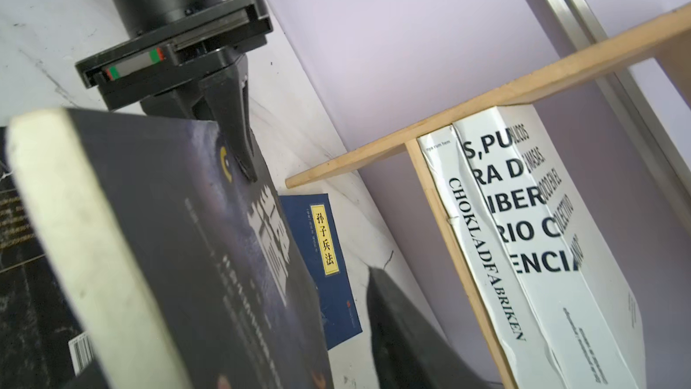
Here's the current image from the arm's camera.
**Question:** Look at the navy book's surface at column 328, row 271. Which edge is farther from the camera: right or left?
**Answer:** right

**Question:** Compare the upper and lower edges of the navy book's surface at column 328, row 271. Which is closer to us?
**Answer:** lower

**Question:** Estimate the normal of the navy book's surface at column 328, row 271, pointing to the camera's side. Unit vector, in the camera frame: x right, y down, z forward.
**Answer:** x=0.77, y=-0.28, z=-0.58

